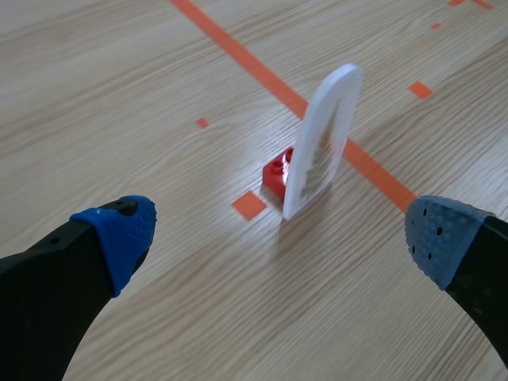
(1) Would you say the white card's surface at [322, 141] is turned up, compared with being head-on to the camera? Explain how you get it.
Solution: Normal (right, down, forward): [0.71, 0.58, -0.41]
Result: No
